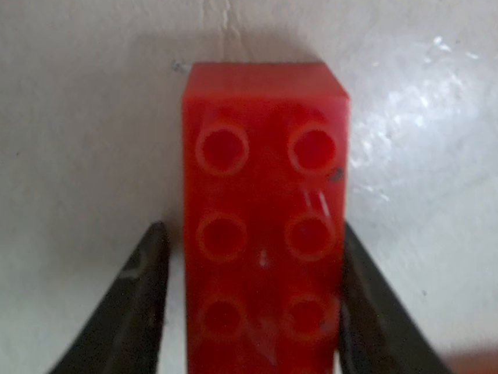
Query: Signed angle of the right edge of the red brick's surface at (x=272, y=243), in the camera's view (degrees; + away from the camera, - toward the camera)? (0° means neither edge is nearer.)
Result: 5
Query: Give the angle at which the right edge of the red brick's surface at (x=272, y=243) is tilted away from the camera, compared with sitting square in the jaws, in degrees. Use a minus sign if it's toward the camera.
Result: 1
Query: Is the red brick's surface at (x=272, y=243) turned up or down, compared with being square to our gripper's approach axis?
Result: up
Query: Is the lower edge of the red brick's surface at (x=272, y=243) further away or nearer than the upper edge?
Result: further away
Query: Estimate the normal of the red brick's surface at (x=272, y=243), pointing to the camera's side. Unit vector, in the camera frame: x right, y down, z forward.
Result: (0.02, 0.51, -0.86)
